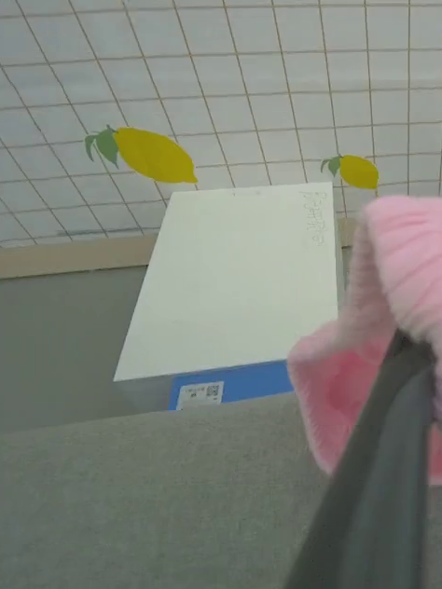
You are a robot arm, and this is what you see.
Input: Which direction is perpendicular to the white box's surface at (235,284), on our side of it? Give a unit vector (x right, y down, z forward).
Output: x=-0.27, y=-0.61, z=-0.75
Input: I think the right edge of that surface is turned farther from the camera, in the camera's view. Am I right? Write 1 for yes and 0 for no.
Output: 0
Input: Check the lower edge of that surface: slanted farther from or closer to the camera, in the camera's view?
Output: Closer to the camera.
